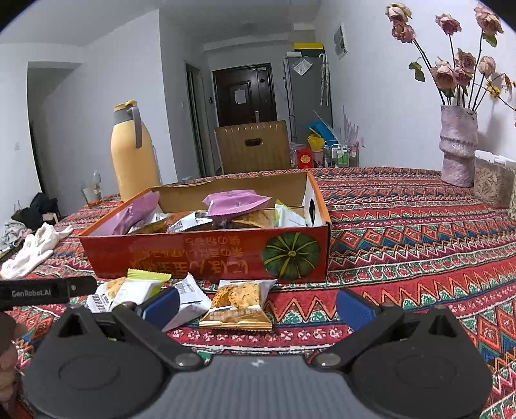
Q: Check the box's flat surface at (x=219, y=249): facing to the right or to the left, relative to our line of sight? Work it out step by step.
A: Normal (right, down, forward): [-0.10, 0.41, -0.90]
Result: left
